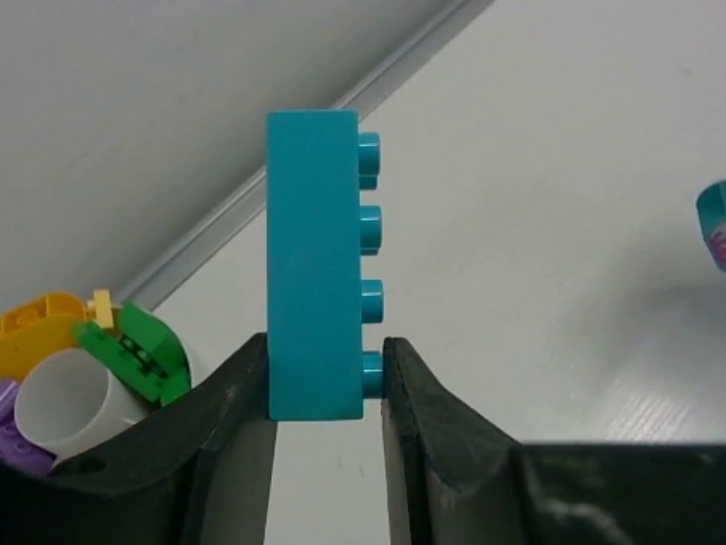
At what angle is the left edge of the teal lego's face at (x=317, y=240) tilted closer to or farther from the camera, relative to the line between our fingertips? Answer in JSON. {"direction": "closer", "degrees": 1}
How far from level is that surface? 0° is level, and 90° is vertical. 28 degrees.
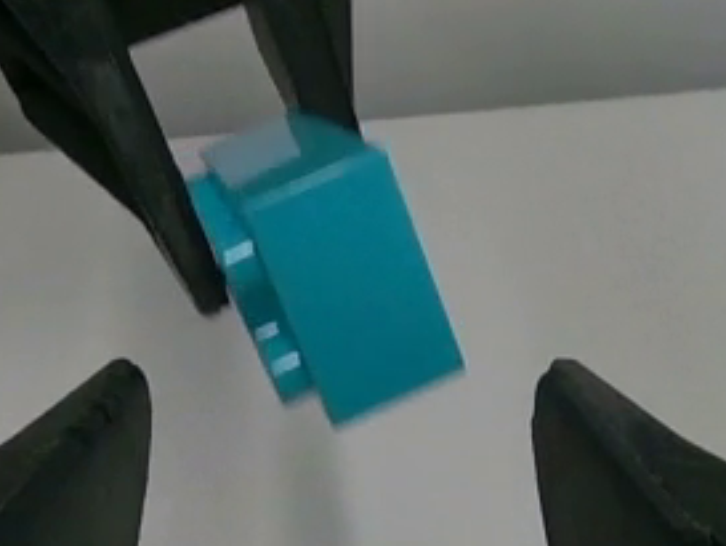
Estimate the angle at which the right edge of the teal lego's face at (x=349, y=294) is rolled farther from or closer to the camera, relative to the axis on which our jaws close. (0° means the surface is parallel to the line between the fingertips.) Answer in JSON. {"direction": "farther", "degrees": 6}
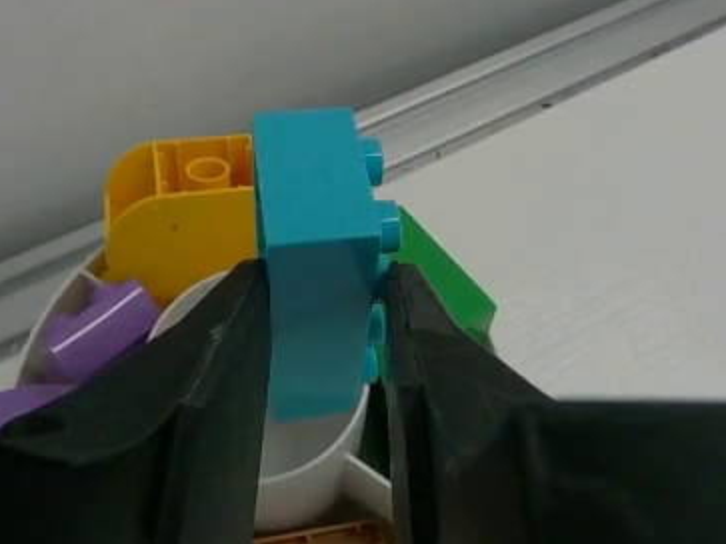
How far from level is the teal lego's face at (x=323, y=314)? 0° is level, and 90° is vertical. 83 degrees.
